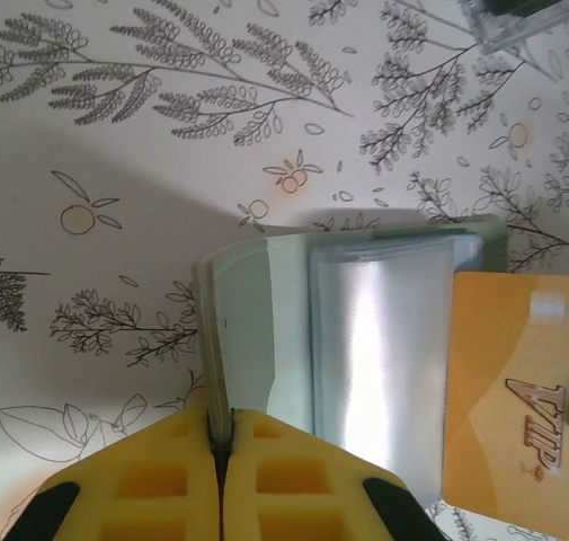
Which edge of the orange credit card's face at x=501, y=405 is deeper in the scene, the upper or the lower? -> lower
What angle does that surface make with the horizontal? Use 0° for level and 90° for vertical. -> 51°
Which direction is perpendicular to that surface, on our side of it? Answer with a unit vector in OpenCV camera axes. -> (-0.40, 0.08, -0.91)
